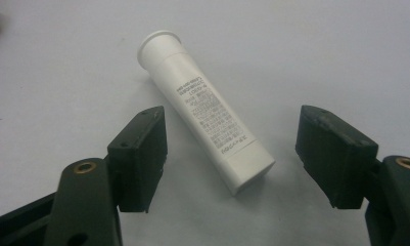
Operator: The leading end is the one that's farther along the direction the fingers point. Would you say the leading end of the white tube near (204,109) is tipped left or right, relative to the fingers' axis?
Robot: left
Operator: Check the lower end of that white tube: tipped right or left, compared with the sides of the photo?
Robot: right
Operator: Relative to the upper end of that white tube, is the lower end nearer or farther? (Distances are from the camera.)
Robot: nearer
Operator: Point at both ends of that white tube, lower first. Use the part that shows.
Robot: (255,180) and (149,35)
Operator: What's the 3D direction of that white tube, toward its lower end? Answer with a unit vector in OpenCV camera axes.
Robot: (0.52, 0.74, -0.42)
